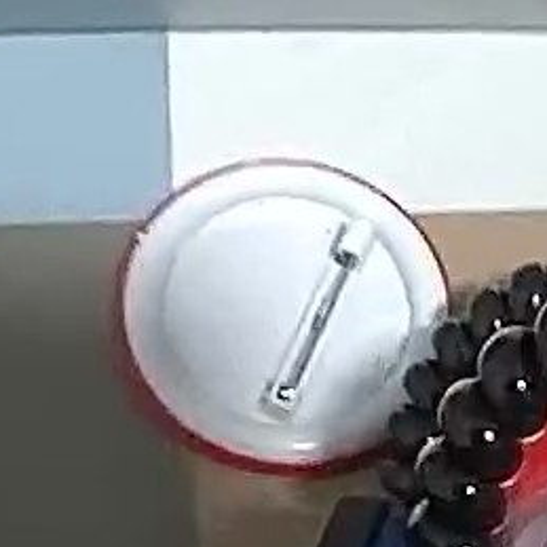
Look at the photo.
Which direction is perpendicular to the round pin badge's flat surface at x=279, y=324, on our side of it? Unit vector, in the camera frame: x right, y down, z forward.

(0.07, -0.46, -0.88)

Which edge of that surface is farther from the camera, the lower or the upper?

The upper edge

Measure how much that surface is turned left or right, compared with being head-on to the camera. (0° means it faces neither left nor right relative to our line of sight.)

4° right

